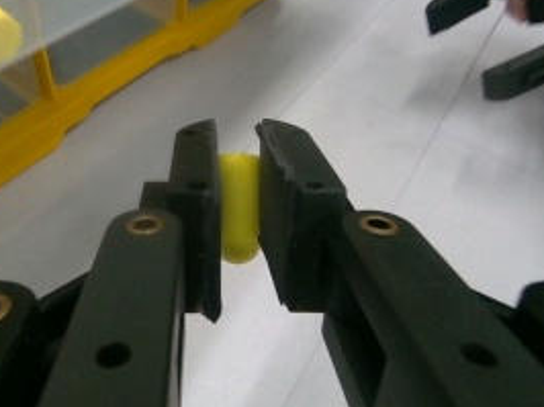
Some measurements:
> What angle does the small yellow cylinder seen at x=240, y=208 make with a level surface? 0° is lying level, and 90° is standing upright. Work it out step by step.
Ends: upper x=240, y=153; lower x=240, y=262
Axis, lower to upper (right, down, forward): [0.00, -1.00, 0.00]
Up: [0.20, -0.63, -0.75]
Result: 39 degrees.
